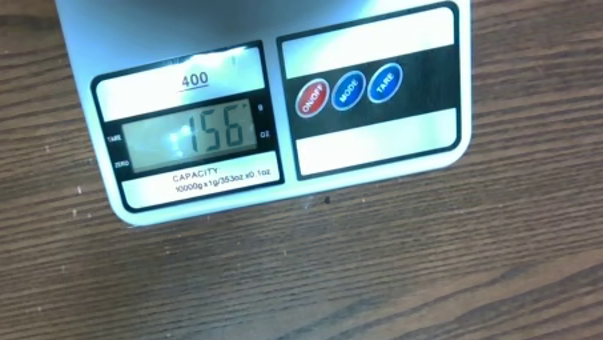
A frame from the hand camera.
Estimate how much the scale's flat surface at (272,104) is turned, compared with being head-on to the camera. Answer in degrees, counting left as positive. -6
